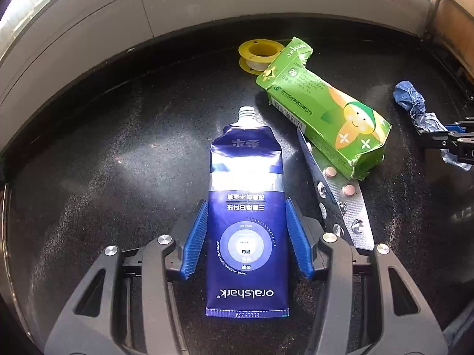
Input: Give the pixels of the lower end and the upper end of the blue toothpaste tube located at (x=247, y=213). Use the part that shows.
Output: (x=246, y=318) and (x=247, y=106)
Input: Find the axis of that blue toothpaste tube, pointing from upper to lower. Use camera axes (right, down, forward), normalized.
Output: (-0.03, 0.96, -0.29)
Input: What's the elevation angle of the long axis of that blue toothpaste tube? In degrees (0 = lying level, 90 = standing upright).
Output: 4°.
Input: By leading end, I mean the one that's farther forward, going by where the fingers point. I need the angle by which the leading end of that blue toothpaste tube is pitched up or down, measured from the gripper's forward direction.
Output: Up by 51°.
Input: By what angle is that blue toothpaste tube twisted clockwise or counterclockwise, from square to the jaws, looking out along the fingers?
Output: Clockwise by 1°.
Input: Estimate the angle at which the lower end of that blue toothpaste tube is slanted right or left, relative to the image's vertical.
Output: Left by 1°.
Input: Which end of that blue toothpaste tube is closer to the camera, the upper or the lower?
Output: The lower end.
